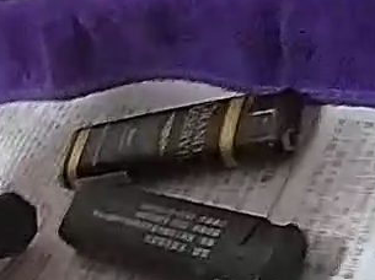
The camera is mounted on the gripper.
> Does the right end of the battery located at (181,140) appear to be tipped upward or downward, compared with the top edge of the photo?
upward
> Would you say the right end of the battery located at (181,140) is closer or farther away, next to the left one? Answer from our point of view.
closer
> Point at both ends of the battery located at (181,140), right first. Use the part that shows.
(306,122) and (58,161)
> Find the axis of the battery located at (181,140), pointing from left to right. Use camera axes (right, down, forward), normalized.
(0.87, -0.12, -0.48)
